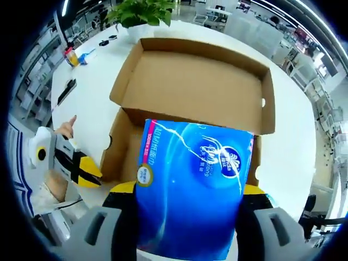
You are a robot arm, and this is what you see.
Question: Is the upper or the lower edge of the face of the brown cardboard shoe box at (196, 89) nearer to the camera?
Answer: The lower edge

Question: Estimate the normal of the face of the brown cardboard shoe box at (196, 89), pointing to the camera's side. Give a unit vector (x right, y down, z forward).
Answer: x=-0.07, y=-0.09, z=-0.99

